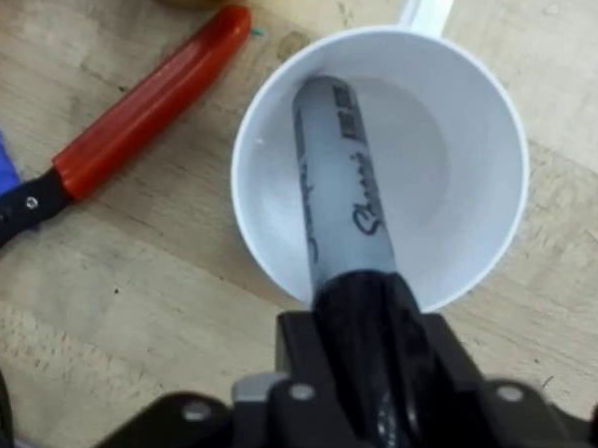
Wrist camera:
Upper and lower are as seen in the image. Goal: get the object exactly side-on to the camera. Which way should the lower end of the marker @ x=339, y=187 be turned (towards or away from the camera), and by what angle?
Turn it 47° away from the camera.
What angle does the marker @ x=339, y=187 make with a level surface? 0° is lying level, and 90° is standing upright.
49°.
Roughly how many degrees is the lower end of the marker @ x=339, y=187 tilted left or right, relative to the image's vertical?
10° right.
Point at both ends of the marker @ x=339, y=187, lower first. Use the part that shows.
x=358, y=294 and x=319, y=76
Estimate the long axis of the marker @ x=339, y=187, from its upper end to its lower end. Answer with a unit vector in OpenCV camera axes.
(0.09, 0.72, -0.69)
